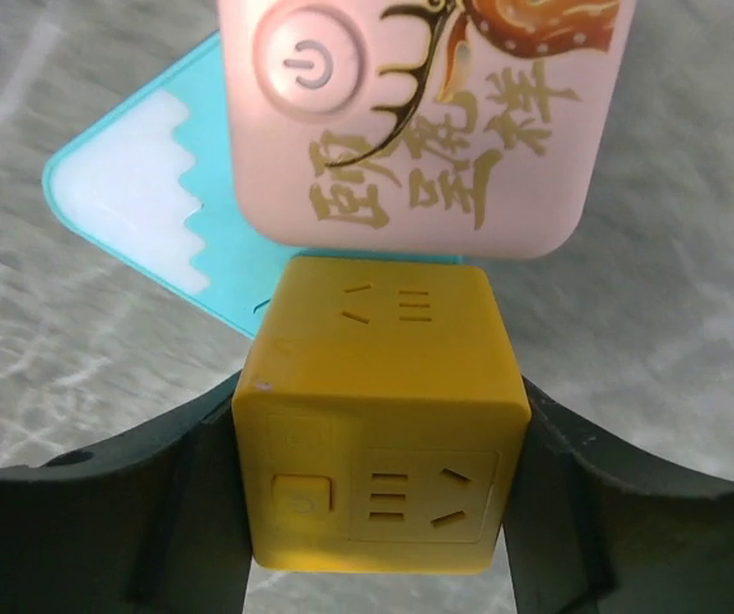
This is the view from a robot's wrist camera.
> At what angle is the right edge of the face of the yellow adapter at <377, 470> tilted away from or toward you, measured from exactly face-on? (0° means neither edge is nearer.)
toward me by 2°
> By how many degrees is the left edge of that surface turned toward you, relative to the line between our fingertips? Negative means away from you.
2
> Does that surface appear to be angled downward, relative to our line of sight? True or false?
true
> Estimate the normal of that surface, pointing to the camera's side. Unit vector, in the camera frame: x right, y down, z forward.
x=-0.05, y=0.43, z=-0.90
